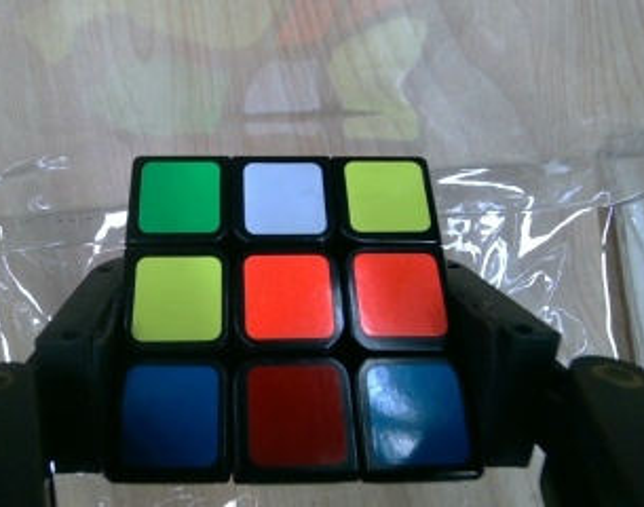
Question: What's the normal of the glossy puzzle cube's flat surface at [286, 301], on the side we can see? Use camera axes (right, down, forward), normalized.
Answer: [0.20, -0.38, -0.90]

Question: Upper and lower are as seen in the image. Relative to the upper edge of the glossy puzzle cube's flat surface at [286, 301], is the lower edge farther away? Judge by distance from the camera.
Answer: No.

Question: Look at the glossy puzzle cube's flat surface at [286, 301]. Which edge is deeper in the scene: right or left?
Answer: The right edge.

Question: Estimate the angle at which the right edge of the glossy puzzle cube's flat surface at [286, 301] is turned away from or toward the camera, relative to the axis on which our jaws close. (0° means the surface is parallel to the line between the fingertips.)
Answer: Away from the camera by 1°.

